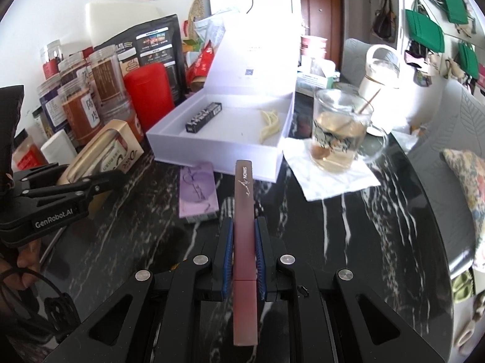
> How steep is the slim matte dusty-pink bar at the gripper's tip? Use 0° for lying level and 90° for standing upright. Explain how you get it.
Ends: lower (x=245, y=346); upper (x=243, y=159)
Axis, upper to lower (right, down, forward): x=0.00, y=0.72, z=-0.69
Up: x=-0.07, y=-0.69, z=-0.72
Result: 0°
